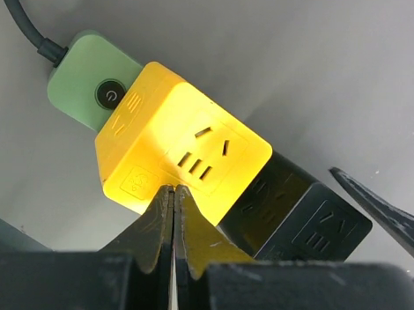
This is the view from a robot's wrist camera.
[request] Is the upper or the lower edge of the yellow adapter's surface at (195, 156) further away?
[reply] Lower
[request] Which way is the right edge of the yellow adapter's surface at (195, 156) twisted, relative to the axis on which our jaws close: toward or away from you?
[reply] Away
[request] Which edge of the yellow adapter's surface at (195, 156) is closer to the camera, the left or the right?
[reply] Left
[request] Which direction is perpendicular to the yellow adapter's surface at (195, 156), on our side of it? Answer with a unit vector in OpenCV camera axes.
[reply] [0.33, 0.38, -0.86]
